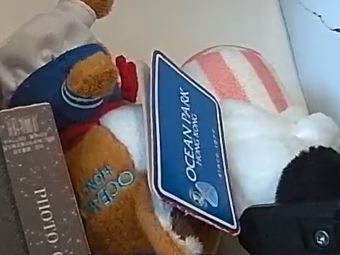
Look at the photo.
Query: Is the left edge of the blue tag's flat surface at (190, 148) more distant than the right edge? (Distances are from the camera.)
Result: no
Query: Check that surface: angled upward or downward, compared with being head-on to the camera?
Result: upward
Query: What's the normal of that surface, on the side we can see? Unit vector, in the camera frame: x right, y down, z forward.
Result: [0.73, -0.45, -0.51]
